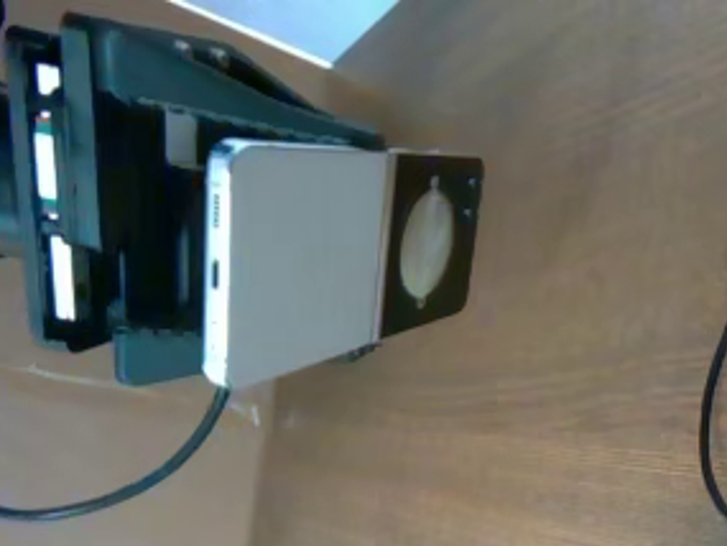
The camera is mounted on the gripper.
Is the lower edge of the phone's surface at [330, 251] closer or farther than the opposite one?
Farther.
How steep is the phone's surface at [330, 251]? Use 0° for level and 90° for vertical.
48 degrees.
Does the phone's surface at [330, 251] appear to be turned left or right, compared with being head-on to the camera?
Right.
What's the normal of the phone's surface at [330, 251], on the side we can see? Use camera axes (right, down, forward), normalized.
x=0.84, y=0.19, z=-0.51
